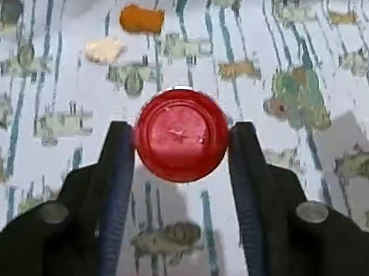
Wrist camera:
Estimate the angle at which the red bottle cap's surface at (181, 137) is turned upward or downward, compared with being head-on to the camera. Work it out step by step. Normal (right, down, forward): [0.03, 0.00, -1.00]
Result: 0 degrees.
